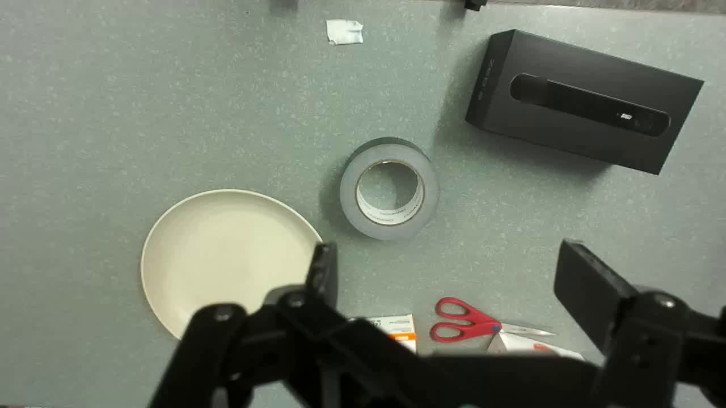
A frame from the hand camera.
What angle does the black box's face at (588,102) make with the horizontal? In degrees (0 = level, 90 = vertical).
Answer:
2°
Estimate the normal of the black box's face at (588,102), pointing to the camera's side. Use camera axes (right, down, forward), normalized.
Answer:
x=-0.04, y=0.33, z=-0.94
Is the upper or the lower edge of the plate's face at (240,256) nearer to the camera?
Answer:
The upper edge
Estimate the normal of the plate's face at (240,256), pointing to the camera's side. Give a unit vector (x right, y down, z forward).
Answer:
x=0.02, y=0.35, z=-0.94
